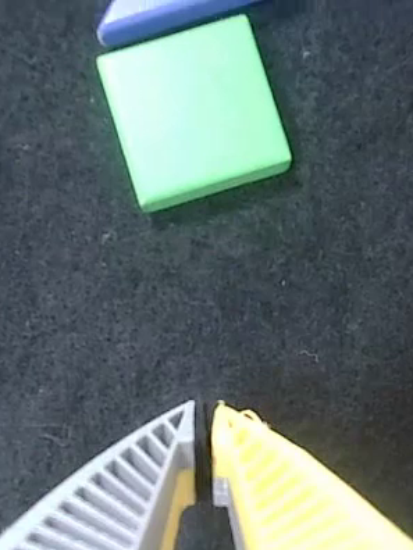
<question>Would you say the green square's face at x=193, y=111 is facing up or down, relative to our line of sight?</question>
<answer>up</answer>
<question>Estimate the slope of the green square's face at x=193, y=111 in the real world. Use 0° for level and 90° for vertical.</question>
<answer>3°</answer>
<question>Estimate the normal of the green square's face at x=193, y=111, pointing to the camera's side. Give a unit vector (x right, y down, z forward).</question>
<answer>(-0.07, -0.14, -0.99)</answer>
